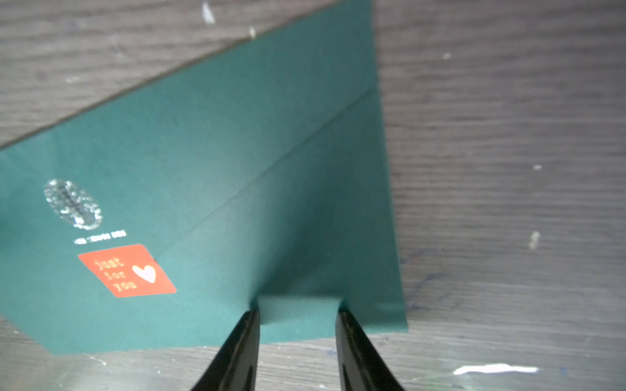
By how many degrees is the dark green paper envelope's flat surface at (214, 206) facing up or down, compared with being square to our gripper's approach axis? 3° down
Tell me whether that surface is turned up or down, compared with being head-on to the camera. down
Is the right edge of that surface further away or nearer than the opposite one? nearer
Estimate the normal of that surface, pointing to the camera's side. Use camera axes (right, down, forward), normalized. x=-0.07, y=0.48, z=-0.87
